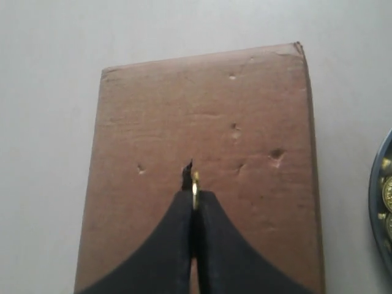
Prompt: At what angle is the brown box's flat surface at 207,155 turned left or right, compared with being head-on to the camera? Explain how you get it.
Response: Normal (right, down, forward): (-0.33, -0.20, -0.92)
Result: left by 17°

